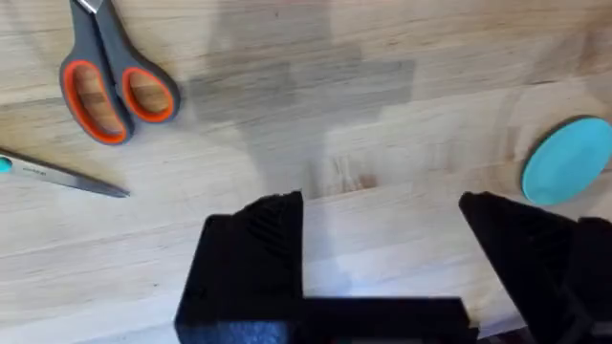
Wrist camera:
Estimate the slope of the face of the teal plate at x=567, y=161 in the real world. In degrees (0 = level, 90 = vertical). 1 deg.
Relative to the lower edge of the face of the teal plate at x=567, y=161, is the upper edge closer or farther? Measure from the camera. Closer.
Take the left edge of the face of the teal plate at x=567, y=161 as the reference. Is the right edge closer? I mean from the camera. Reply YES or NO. NO
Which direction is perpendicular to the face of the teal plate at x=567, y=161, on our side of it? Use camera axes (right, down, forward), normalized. (0.21, 0.50, -0.84)
